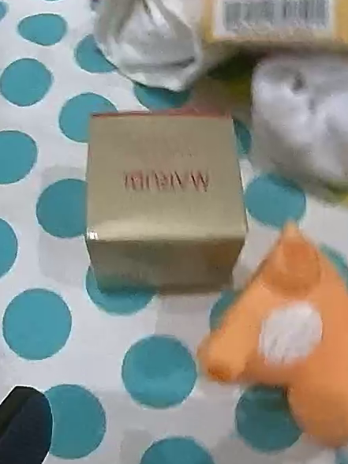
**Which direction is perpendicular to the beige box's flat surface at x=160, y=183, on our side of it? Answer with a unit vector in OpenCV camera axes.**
x=0.08, y=-0.34, z=-0.94

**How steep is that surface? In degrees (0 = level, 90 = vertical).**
3 deg

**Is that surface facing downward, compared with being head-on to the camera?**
No

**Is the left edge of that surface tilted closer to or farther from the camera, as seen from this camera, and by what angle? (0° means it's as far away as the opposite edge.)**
Closer by 3 deg

